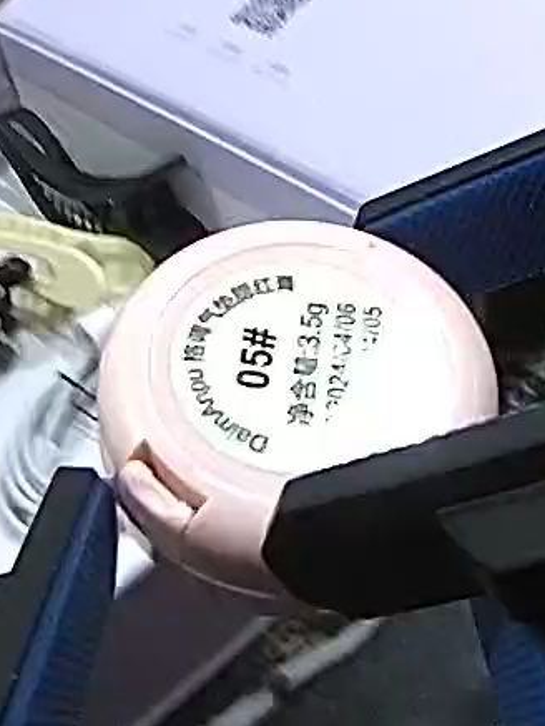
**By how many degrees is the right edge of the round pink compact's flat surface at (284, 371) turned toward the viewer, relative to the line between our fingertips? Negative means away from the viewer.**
-1

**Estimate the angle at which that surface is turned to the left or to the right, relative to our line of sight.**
2° to the right

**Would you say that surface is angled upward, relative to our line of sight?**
Yes

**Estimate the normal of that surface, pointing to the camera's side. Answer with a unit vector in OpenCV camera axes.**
[0.02, -0.48, -0.88]

